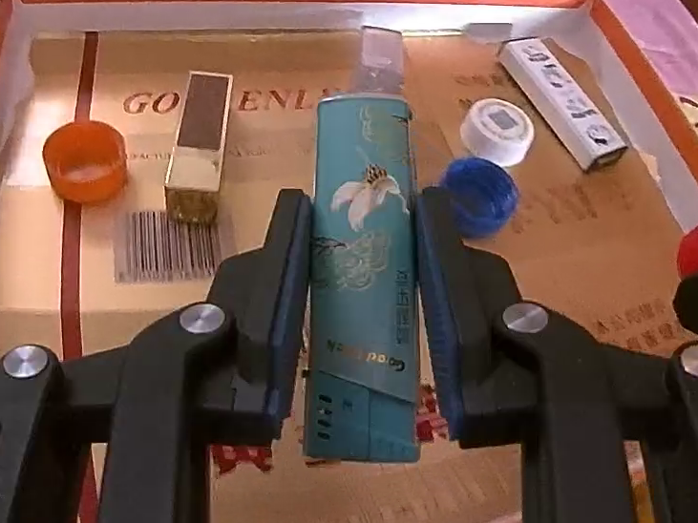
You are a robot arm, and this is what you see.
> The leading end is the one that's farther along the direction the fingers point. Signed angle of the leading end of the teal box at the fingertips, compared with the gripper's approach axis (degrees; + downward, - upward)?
-38
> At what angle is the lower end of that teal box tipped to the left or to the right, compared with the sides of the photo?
right by 1°
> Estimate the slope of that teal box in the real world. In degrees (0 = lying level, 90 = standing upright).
11°
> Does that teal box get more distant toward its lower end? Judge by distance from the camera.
nope
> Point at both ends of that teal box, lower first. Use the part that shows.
(368,462) and (360,94)
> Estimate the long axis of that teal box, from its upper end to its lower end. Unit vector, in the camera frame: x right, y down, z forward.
x=0.01, y=0.96, z=-0.28
